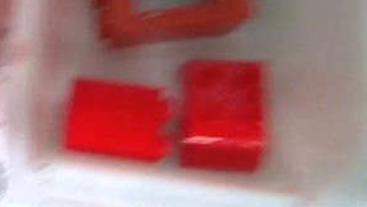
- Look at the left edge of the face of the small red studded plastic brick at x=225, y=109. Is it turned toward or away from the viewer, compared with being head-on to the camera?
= toward
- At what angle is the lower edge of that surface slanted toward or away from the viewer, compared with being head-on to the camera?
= toward by 6 degrees
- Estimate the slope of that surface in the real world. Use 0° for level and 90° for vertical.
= 1 degree
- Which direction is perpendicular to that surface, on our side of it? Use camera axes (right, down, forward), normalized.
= (0.19, -0.12, -0.97)
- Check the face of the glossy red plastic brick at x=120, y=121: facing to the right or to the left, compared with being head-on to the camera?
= right
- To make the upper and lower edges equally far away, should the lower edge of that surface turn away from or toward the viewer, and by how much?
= turn it away from the viewer by 5 degrees
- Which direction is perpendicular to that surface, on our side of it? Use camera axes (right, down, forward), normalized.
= (0.25, -0.12, -0.96)
